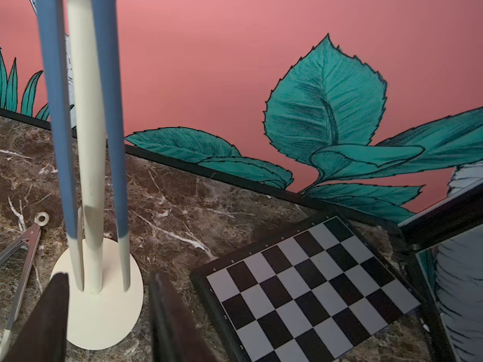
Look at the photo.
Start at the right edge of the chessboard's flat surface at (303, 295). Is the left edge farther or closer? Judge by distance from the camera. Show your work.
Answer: Normal (right, down, forward): (0.36, -0.56, -0.74)
Result: closer
